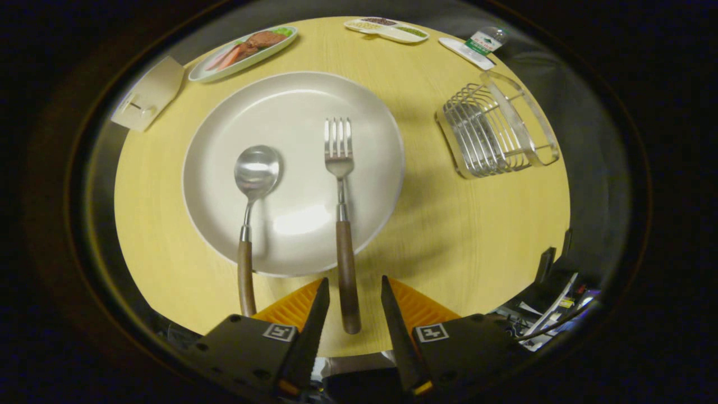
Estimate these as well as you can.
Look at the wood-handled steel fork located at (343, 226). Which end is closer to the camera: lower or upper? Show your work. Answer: Ends: upper (338, 117); lower (354, 333)
Axis, lower to upper (right, down, forward): (-0.08, -0.94, 0.34)
Result: Lower.
